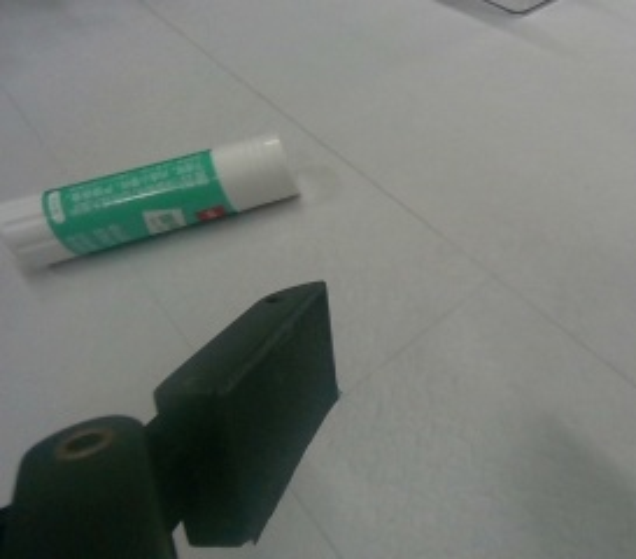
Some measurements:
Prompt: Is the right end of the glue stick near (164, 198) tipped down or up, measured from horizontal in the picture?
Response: Up

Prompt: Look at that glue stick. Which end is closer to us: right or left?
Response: The right end

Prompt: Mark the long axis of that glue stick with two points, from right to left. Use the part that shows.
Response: (289, 163) and (3, 240)

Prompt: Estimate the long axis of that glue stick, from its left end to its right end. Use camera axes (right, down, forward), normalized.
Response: (0.94, -0.32, -0.10)

